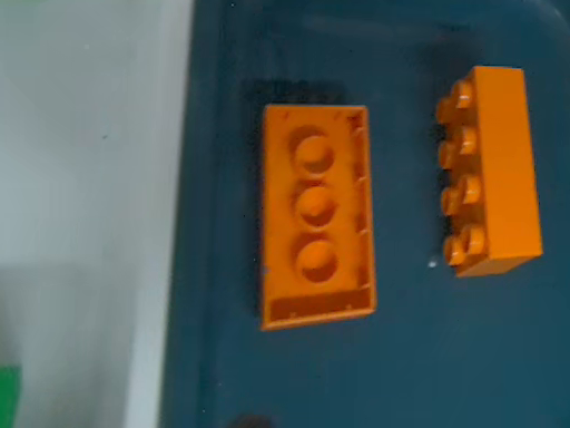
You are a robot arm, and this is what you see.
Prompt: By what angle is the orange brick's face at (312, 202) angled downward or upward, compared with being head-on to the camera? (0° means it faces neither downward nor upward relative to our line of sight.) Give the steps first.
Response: Normal (right, down, forward): (0.20, -0.20, -0.96)
Result: up by 13 degrees

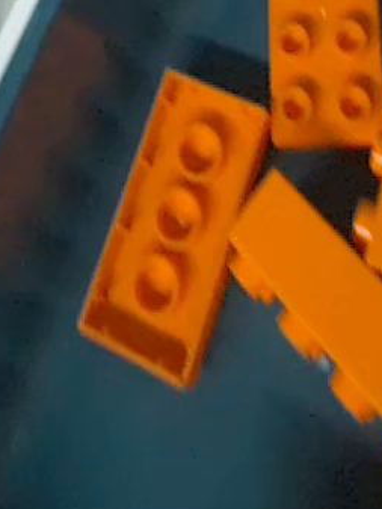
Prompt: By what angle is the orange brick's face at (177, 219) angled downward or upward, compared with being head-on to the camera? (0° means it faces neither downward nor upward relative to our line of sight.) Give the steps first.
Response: Normal (right, down, forward): (-0.28, -0.10, -0.96)
Result: up by 7 degrees

